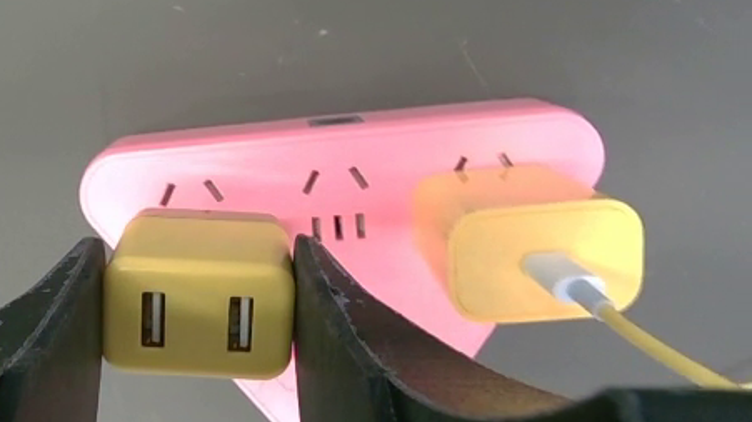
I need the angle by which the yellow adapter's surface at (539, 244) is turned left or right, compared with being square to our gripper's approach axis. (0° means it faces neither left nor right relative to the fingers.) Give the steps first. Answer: Normal (right, down, forward): (0.14, 0.21, -0.97)
Fingers: (-0.15, -0.81, 0.57)
Result: 8° left
